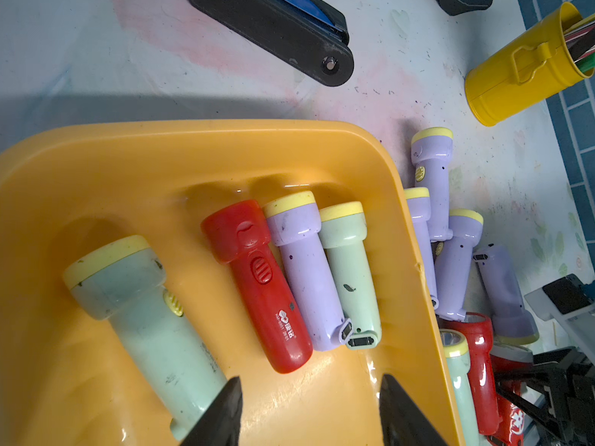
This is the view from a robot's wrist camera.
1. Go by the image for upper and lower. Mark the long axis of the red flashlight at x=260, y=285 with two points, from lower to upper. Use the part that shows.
x=298, y=368 and x=225, y=207
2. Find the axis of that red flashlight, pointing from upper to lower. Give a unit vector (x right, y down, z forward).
(0.43, 0.90, 0.00)
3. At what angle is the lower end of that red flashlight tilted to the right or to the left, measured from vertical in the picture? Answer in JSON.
{"direction": "right", "degrees": 25}
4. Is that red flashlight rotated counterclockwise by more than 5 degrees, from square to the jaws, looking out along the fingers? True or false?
True
